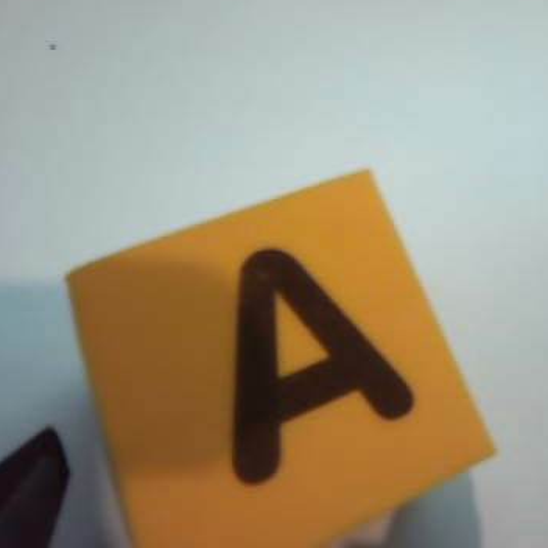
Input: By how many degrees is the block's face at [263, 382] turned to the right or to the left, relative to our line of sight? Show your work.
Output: Normal (right, down, forward): x=0.04, y=-0.27, z=-0.96
Result: Right by 1°.
